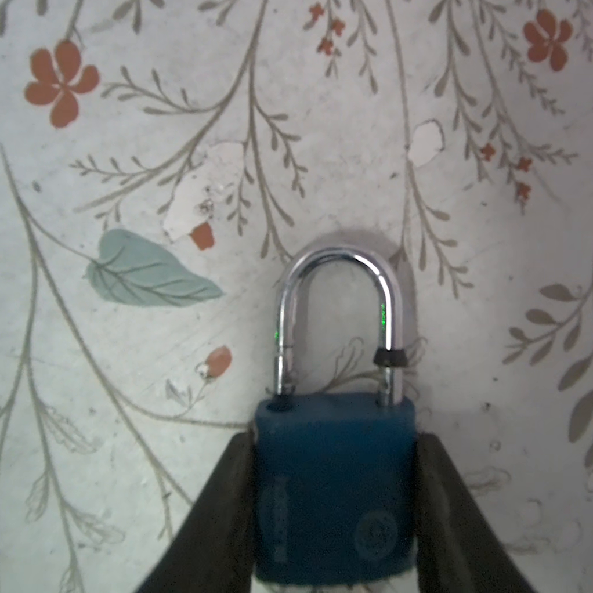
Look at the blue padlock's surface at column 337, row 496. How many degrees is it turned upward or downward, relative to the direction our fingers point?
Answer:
30° upward
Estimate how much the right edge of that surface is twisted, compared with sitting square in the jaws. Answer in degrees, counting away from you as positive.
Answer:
3
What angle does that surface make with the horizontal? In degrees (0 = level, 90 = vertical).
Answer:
2°
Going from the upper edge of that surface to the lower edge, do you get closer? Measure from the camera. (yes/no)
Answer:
no
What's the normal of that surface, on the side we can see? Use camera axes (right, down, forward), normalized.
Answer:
x=-0.04, y=0.10, z=-0.99
